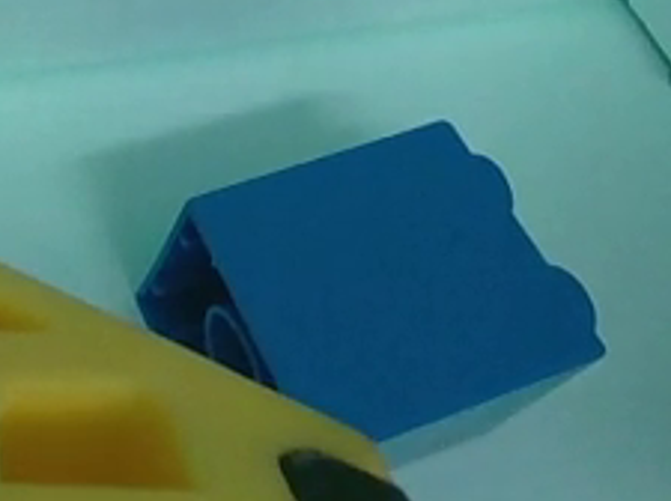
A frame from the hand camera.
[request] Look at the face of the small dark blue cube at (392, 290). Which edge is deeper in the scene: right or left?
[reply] The right edge.
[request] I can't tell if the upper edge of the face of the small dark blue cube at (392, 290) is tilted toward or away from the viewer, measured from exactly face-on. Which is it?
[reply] Away from the viewer.
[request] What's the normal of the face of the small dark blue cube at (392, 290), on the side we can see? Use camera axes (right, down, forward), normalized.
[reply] (0.34, -0.37, -0.86)
